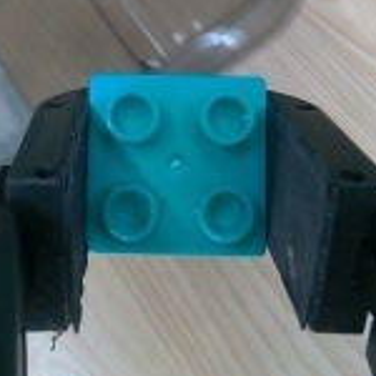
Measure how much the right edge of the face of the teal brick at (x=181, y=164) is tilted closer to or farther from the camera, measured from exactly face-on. farther from the camera by 6°
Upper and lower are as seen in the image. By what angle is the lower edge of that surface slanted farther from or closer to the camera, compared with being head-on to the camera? farther from the camera by 3°
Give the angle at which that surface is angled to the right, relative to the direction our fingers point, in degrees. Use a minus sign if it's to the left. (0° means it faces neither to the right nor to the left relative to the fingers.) -1
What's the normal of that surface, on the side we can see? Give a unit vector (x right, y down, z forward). x=0.11, y=0.09, z=-0.99
